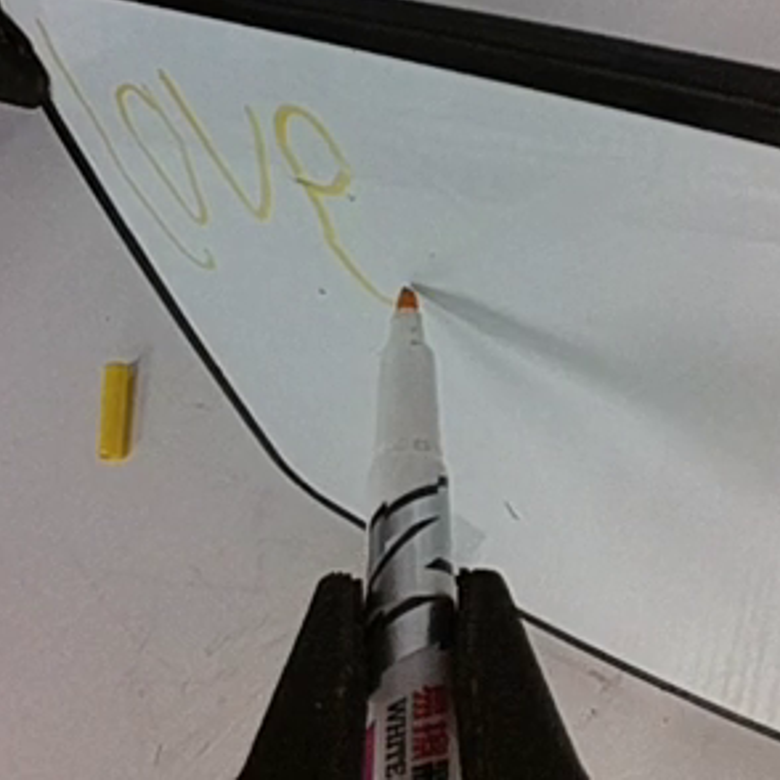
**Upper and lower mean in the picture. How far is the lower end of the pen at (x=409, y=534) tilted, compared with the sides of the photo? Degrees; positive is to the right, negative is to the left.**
1

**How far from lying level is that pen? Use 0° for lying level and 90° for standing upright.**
27 deg

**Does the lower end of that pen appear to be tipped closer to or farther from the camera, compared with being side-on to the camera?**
closer

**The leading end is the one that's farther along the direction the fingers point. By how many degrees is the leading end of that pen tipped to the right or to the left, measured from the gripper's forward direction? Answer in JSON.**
{"direction": "left", "degrees": 1}

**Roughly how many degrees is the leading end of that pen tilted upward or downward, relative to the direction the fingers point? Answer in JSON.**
{"direction": "down", "degrees": 4}

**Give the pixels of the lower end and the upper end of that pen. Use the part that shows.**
(x=412, y=779) and (x=406, y=290)

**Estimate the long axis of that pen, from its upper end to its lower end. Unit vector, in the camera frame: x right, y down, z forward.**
(-0.01, 0.61, -0.79)

